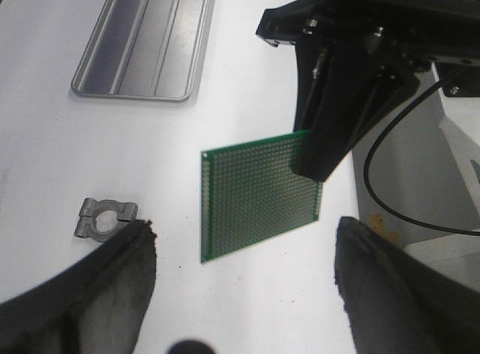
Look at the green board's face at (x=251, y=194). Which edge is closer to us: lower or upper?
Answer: upper
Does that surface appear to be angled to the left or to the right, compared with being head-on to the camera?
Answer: right
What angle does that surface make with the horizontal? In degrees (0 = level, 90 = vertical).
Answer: 57 degrees
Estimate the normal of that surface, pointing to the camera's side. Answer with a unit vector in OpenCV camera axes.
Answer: x=0.55, y=0.29, z=-0.78
